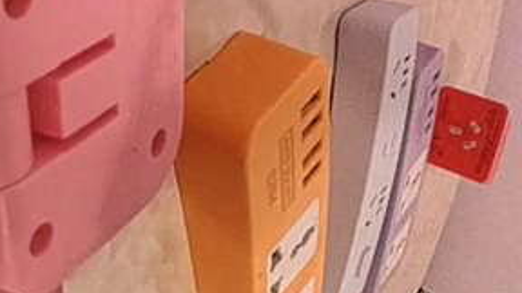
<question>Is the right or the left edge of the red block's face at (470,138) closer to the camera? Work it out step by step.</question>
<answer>Normal (right, down, forward): [-0.46, -0.04, -0.89]
Result: The right edge.</answer>
